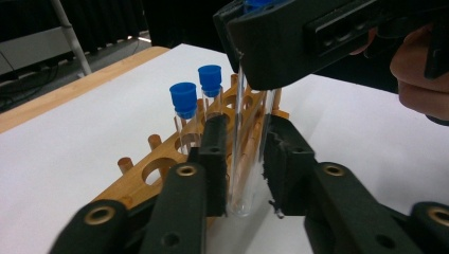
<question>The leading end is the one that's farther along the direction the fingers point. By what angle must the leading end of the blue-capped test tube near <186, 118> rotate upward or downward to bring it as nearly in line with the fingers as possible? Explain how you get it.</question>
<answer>Ends: lower <191, 153>; upper <181, 82>
Axis, upper to lower (right, down, forward): [0.01, 0.77, 0.64]
Fingers: [0.00, -0.32, 0.95]
Result: Turn it up by 69 degrees</answer>
